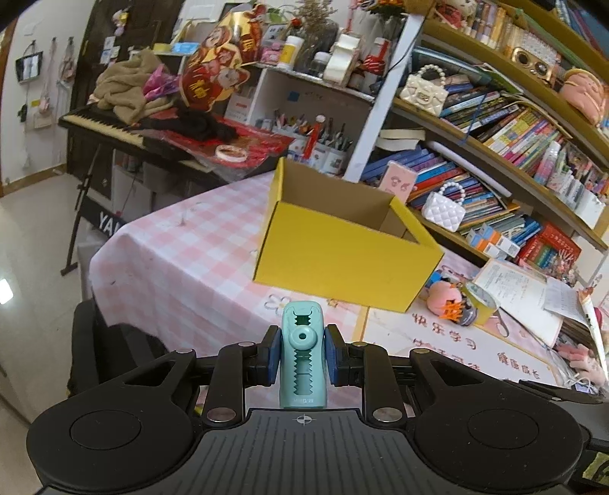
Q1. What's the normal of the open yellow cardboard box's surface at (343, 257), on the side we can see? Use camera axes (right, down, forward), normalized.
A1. (0.06, 0.53, -0.84)

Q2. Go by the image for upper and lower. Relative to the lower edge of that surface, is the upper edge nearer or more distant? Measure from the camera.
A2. Nearer.

